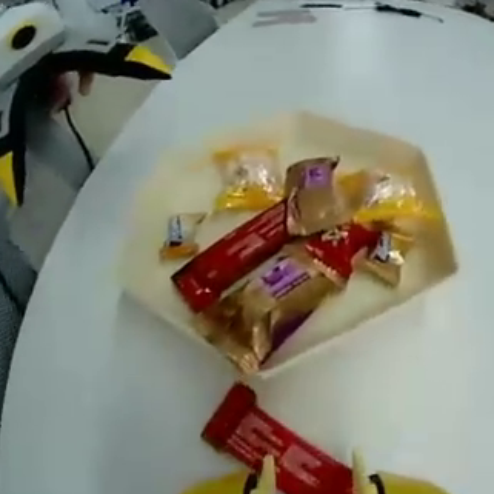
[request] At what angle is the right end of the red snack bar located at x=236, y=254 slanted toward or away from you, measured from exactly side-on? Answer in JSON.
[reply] {"direction": "away", "degrees": 8}
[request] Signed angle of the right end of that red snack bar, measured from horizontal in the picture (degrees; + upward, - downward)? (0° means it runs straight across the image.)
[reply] 37
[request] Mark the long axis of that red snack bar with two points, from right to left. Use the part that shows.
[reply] x=293, y=214 and x=181, y=297
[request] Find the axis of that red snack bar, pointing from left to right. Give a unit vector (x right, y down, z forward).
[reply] [0.80, -0.58, 0.17]
